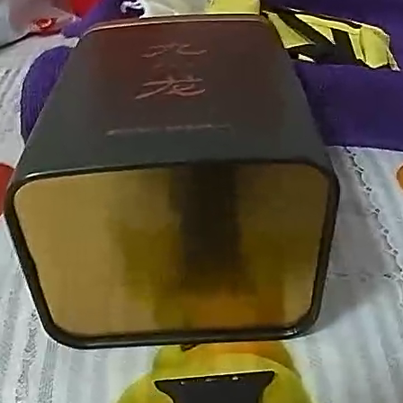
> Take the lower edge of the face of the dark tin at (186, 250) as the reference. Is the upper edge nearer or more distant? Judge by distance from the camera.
nearer
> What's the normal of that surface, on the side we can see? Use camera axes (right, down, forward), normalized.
x=0.04, y=0.58, z=-0.82
